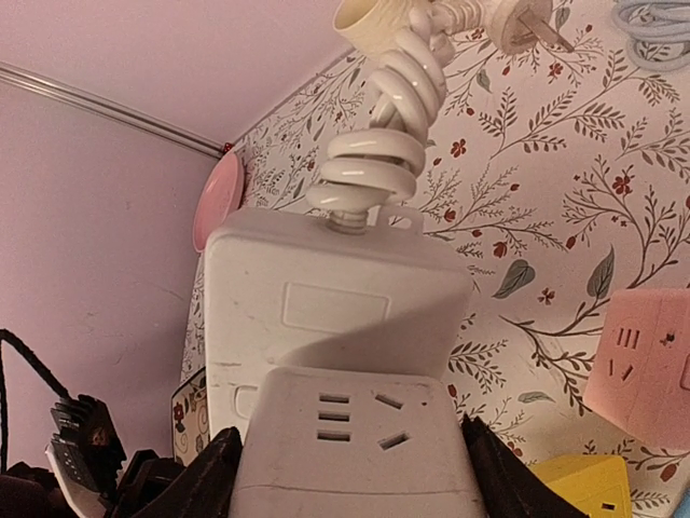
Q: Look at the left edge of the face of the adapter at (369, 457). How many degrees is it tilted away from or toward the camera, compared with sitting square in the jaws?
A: toward by 7°
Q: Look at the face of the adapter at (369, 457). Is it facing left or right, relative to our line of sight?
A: right
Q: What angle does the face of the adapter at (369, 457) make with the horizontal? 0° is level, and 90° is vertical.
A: 68°
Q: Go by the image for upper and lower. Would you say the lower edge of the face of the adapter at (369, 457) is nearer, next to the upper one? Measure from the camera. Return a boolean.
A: true
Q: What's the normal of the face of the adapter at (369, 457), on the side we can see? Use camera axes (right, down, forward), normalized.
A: (0.10, -0.93, -0.36)
